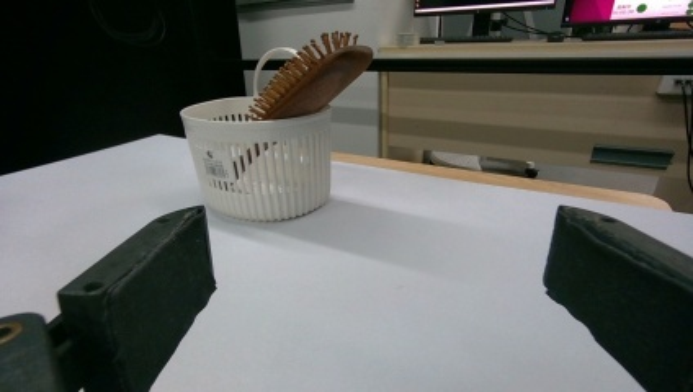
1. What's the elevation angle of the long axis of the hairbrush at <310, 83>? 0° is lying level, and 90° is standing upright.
25°.
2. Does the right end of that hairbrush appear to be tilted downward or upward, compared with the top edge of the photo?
Upward.
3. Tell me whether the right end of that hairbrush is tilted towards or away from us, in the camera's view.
Towards us.
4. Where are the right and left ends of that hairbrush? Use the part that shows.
<371, 50> and <250, 116>
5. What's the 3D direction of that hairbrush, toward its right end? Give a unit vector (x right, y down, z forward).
[0.88, -0.37, -0.30]
